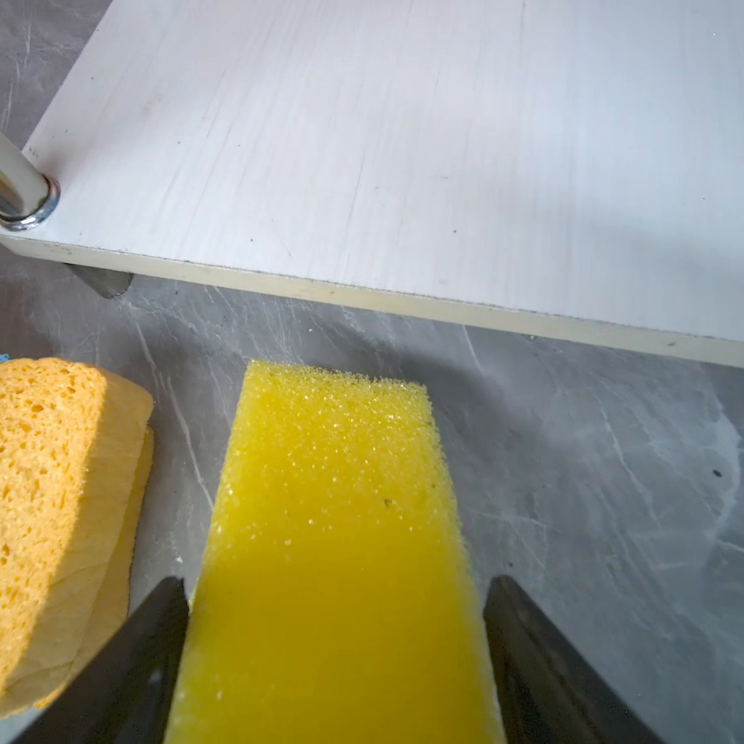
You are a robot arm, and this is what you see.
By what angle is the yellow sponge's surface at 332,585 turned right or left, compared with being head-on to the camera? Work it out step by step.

Normal (right, down, forward): [0.17, -0.75, -0.63]
Result: 7 degrees right

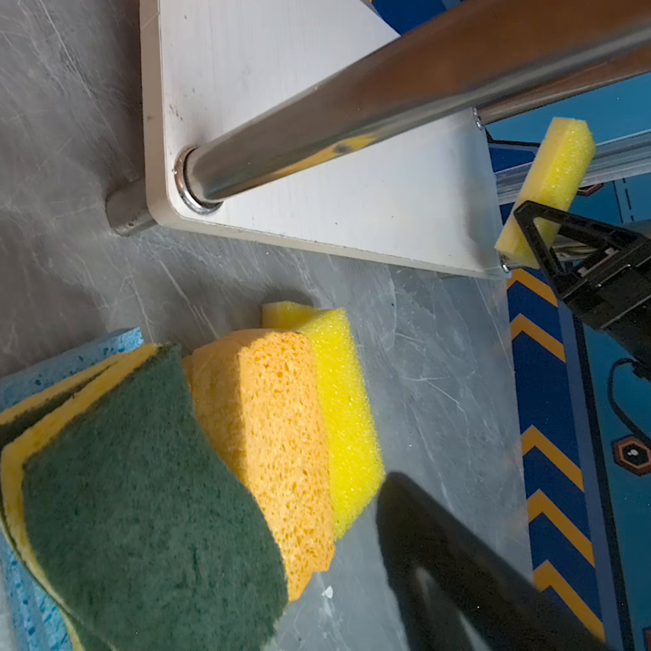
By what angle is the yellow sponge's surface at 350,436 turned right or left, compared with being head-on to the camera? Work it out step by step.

Normal (right, down, forward): [0.85, -0.05, -0.52]
Result: 61 degrees right

